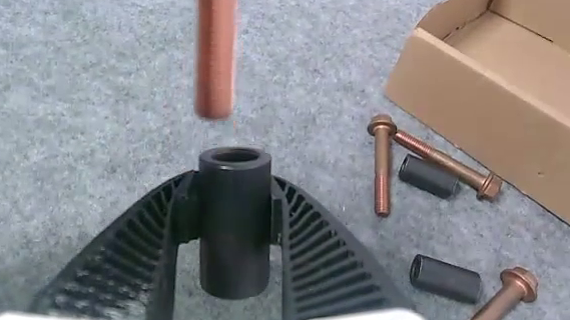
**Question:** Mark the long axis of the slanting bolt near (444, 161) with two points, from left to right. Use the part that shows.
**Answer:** (394, 133) and (498, 192)

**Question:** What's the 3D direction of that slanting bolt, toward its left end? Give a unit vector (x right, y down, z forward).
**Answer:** x=-0.78, y=-0.53, z=0.33

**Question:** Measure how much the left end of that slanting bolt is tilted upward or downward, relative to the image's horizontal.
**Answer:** 30° up

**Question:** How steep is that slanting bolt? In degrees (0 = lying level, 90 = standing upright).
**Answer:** 6°

